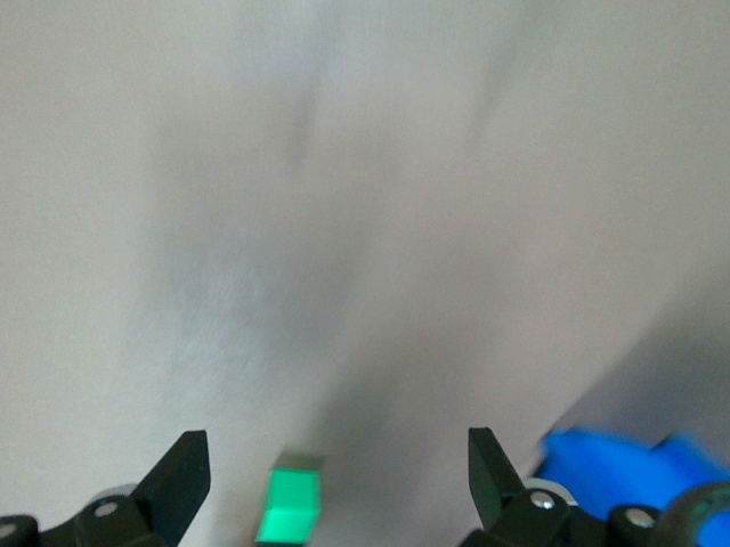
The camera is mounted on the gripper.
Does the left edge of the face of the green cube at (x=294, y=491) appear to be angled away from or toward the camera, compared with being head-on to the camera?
toward the camera
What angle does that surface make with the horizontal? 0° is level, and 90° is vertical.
89°
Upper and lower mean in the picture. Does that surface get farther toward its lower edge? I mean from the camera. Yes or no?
no
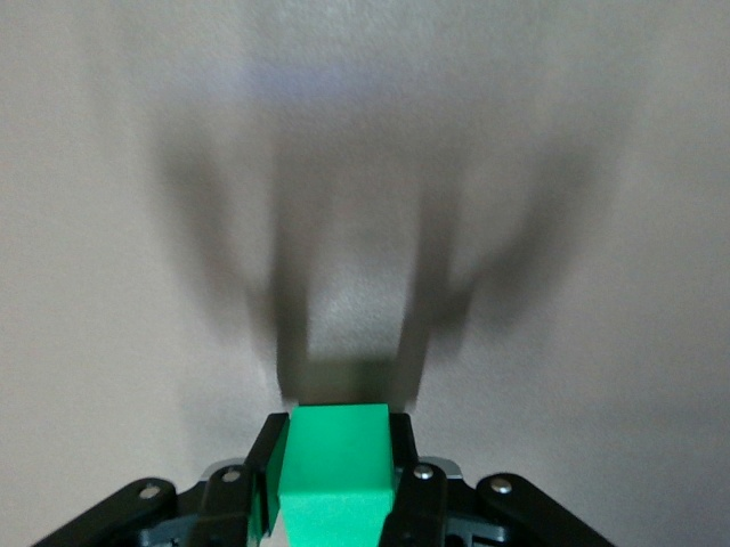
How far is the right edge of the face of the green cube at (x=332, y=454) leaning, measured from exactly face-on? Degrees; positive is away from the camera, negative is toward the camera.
-3
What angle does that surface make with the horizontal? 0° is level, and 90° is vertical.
89°
